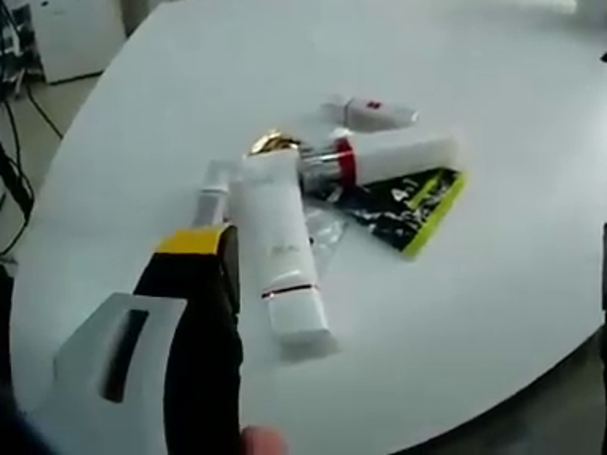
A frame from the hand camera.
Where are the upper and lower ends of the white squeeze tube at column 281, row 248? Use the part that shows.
column 268, row 150 and column 304, row 343

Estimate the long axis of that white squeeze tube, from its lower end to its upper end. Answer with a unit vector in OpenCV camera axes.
(-0.16, -0.78, 0.61)

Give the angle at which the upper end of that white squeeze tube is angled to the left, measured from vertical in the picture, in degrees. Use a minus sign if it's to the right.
10

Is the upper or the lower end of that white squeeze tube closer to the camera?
The lower end

